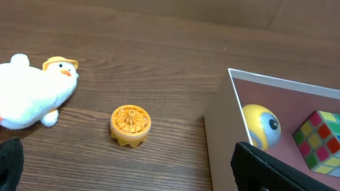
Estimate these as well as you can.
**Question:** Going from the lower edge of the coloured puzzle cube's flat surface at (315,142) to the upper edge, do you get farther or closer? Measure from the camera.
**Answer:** farther

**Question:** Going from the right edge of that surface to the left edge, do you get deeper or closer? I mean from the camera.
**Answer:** deeper

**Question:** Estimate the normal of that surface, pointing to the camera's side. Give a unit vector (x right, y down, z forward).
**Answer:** (-0.98, -0.17, -0.14)

